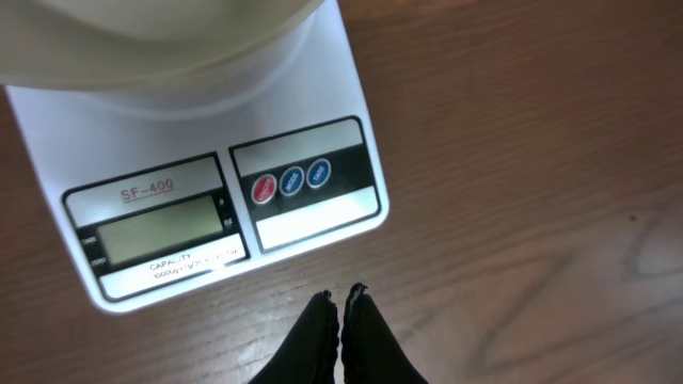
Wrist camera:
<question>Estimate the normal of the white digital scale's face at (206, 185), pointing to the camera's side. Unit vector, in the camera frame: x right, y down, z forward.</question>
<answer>x=0.27, y=0.11, z=-0.96</answer>
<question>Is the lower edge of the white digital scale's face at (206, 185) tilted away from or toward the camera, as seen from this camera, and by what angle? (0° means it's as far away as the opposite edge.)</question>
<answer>5° away</answer>
